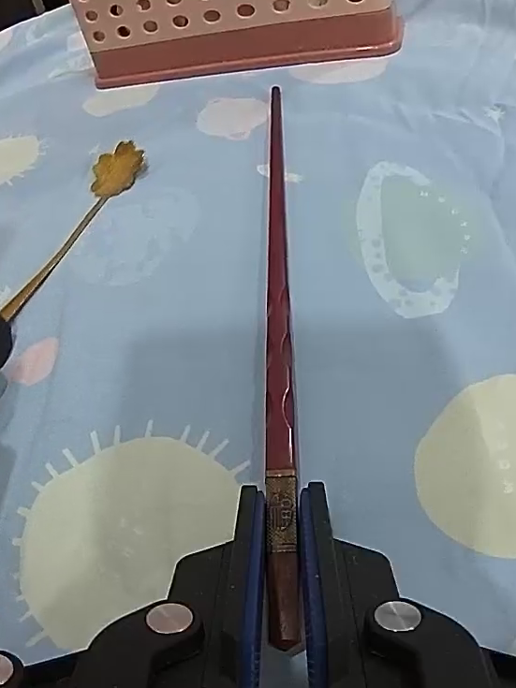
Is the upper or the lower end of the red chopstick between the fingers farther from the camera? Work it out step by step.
Ends: upper column 275, row 87; lower column 285, row 652
Axis, lower to upper (right, down, forward): x=0.01, y=-0.73, z=0.68
Result: Upper.
